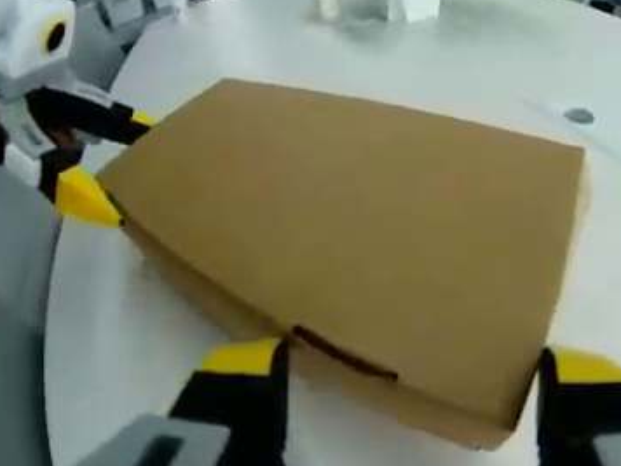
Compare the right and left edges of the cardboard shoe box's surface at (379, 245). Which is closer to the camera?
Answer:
Right
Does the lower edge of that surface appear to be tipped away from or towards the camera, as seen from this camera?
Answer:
Towards
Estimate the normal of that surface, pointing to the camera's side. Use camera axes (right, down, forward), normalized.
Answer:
(-0.23, -0.66, -0.72)
